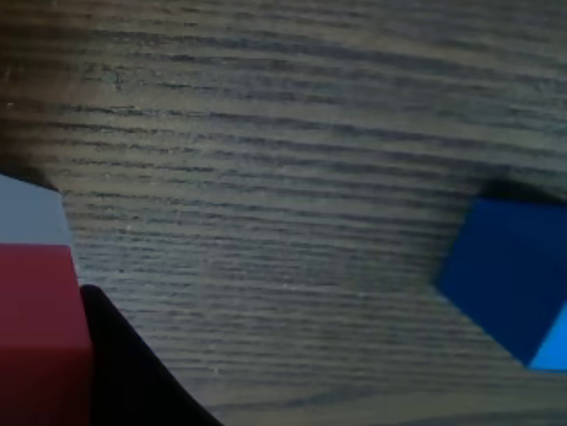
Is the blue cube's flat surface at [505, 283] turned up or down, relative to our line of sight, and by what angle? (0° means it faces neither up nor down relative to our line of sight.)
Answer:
up by 1°
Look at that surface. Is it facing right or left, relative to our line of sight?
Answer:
left
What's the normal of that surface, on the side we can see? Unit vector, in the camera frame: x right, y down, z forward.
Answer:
x=-0.85, y=-0.06, z=-0.52
